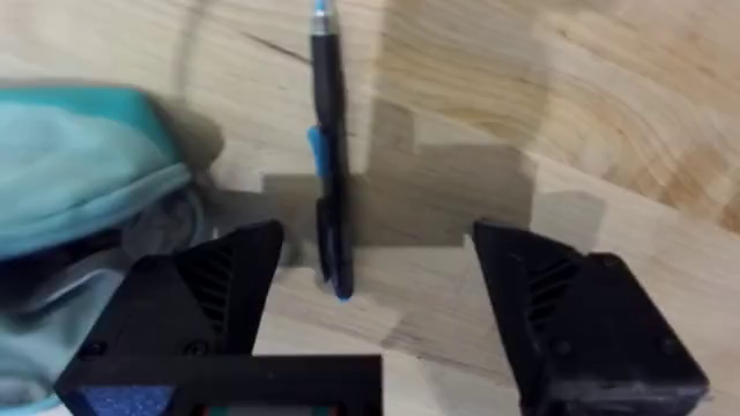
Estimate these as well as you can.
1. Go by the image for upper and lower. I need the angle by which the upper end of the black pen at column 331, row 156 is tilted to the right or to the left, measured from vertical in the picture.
2 degrees left.
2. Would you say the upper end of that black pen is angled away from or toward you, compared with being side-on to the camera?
Toward.
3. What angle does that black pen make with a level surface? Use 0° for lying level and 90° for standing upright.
0 degrees.
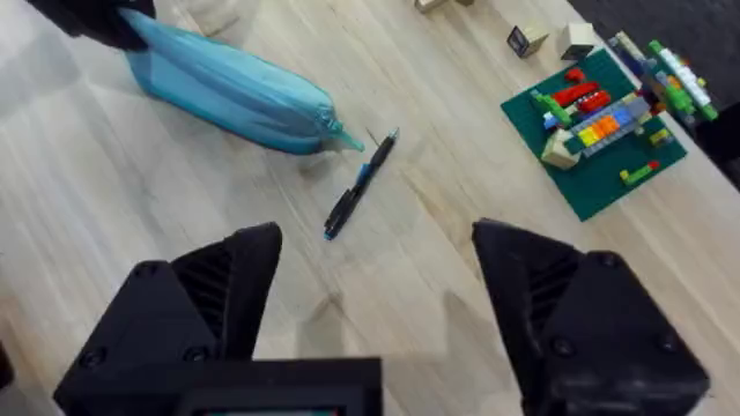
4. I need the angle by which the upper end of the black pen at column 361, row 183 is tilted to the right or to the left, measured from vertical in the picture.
34 degrees right.
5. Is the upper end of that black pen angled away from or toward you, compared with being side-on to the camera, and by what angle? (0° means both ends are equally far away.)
15 degrees away.
